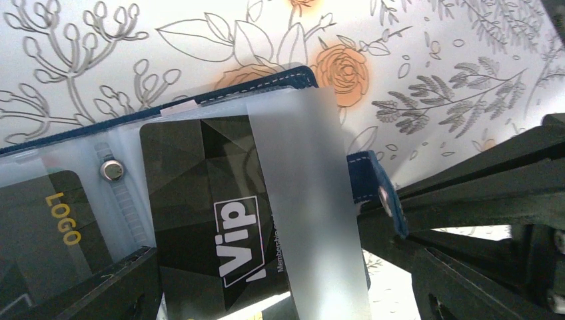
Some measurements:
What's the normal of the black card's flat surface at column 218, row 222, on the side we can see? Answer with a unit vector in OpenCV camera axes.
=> [0.27, 0.07, -0.96]
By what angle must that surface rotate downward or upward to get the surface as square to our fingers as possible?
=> turn it 21° down
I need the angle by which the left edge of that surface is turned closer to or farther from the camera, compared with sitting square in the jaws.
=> 17° closer
